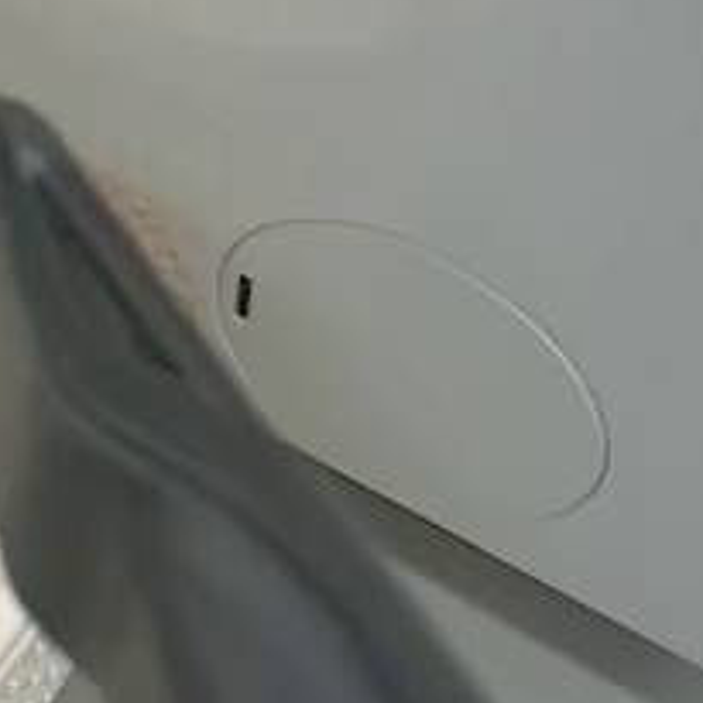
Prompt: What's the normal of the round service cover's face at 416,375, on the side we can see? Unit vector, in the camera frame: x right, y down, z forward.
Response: [-0.47, 0.67, -0.58]

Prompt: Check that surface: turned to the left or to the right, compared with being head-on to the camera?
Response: left

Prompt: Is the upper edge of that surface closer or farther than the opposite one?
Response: closer

